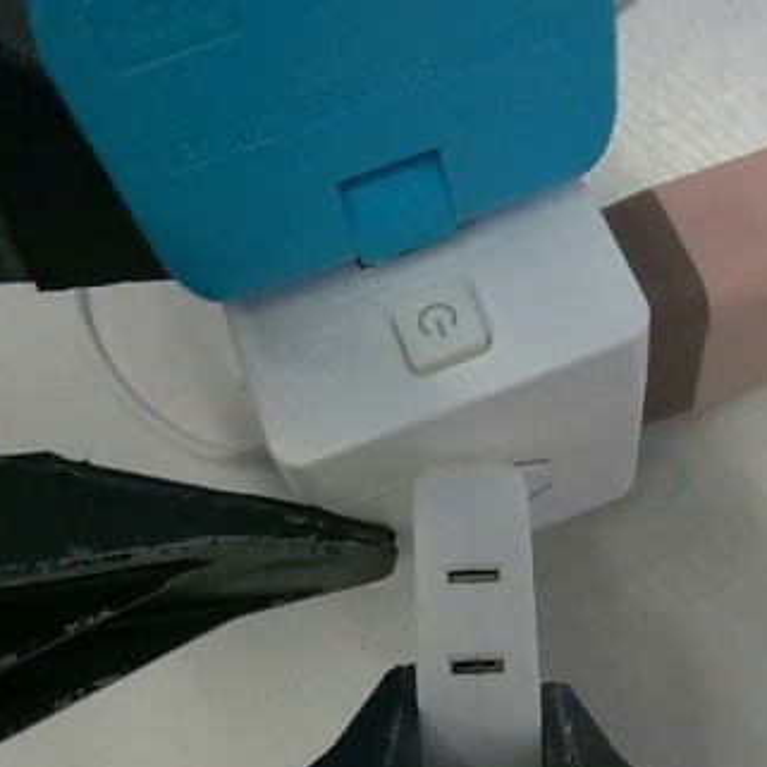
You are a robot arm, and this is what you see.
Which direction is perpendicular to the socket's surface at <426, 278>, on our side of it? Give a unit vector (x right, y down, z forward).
(-0.22, -0.40, -0.89)

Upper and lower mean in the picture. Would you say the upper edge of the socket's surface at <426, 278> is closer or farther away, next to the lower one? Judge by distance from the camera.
farther away

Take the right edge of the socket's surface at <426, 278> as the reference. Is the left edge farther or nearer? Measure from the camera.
farther

